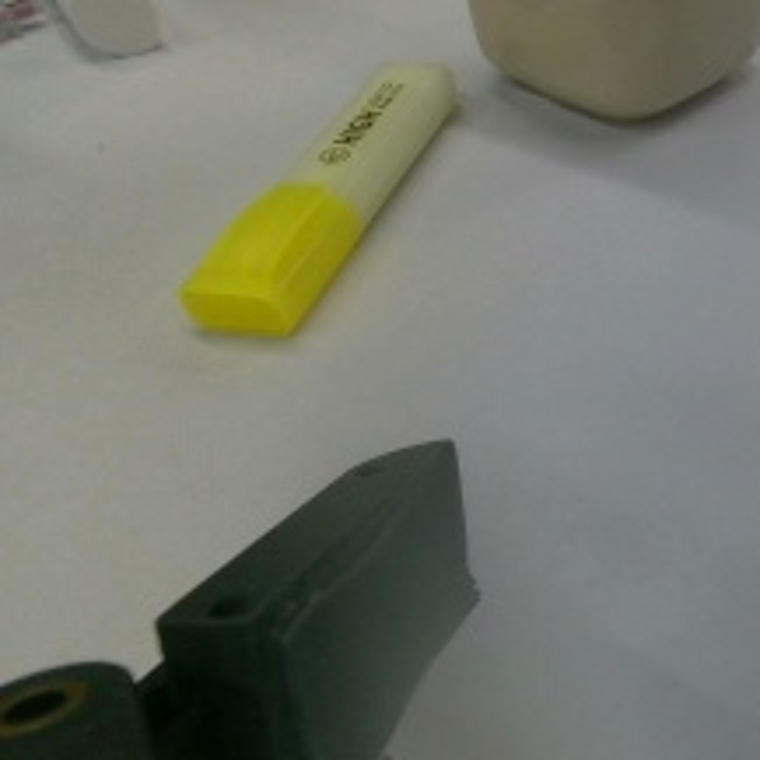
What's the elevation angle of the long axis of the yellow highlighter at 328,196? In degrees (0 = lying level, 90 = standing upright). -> 0°
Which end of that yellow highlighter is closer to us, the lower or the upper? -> lower
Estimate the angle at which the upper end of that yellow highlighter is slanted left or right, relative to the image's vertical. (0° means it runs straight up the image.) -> 40° right
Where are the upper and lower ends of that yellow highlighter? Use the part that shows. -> 438,63 and 215,333
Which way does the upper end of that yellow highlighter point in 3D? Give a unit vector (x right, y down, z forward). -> (0.37, -0.71, 0.60)
